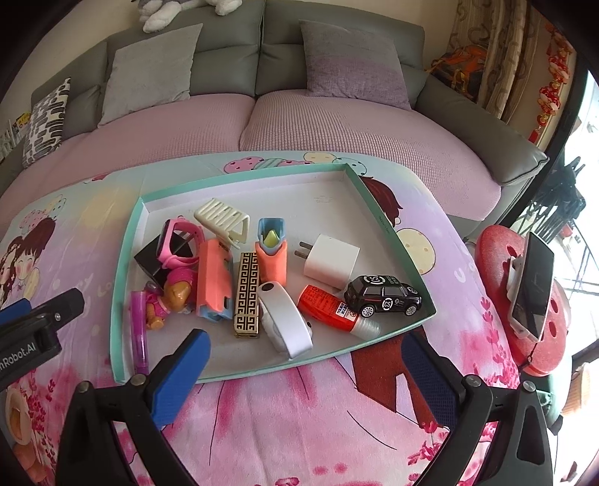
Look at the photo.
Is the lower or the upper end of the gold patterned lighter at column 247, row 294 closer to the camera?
Lower

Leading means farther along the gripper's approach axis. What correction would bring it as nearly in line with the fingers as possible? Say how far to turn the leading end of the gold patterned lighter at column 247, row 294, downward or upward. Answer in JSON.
{"turn": "down", "degrees": 42}

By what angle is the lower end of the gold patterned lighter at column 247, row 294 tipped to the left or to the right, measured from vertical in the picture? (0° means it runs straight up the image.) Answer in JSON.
{"direction": "left", "degrees": 2}

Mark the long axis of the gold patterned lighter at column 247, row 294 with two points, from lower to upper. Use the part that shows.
column 246, row 337 and column 249, row 251

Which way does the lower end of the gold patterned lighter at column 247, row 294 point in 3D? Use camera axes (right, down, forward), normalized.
x=0.07, y=0.78, z=-0.62

